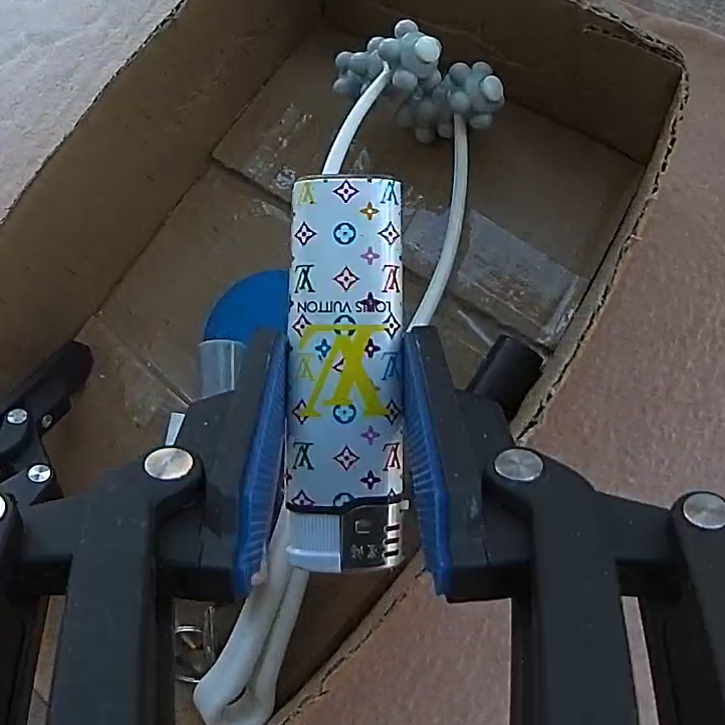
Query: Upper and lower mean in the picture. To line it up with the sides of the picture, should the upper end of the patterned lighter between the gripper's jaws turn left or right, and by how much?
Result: Turn it 1 deg left
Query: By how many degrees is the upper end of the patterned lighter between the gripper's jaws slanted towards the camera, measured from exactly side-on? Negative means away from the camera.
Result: -2
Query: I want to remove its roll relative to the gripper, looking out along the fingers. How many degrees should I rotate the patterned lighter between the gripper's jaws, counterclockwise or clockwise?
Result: Turn it 2 deg counterclockwise
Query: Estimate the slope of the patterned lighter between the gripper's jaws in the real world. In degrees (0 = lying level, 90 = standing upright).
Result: 8 deg
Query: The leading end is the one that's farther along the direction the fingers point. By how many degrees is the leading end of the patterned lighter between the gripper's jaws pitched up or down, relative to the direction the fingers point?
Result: 56 deg up
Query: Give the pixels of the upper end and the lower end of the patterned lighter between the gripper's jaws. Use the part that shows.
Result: (349, 176) and (339, 571)
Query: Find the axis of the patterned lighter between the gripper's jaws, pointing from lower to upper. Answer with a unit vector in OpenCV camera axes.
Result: [0.02, -1.00, 0.05]
